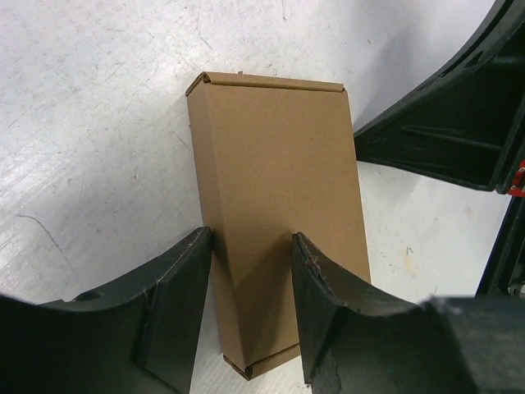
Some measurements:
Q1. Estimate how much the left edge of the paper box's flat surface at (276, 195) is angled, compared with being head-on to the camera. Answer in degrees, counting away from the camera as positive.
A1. -32

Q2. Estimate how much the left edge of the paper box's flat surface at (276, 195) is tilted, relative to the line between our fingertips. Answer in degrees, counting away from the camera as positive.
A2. -30

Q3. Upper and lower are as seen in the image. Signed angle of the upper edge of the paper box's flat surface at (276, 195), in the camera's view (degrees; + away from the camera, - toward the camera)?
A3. 5

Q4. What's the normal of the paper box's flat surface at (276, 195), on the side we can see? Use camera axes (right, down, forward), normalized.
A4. x=0.49, y=-0.07, z=-0.87

